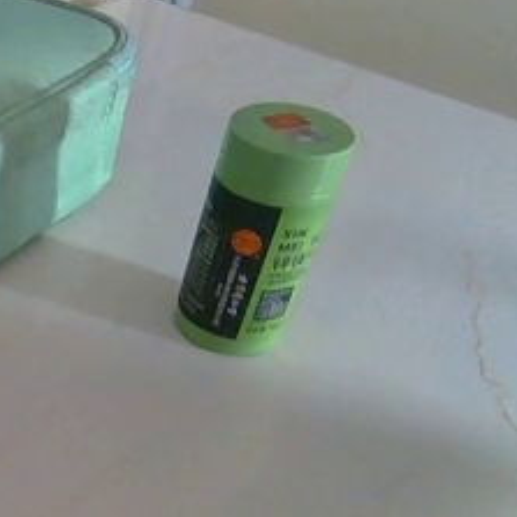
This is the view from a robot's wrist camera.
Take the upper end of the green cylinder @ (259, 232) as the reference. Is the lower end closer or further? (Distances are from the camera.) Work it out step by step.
Ends: lower (218, 351); upper (303, 106)
Axis, upper to lower (right, down, forward): x=-0.25, y=0.84, z=0.48
Result: Further.
